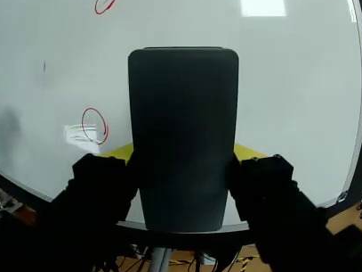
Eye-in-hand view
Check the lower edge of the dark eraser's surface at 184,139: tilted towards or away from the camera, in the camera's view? away
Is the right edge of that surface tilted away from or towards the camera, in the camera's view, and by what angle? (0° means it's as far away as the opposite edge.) 0°
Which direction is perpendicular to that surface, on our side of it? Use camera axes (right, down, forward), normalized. [-0.02, 0.40, -0.92]
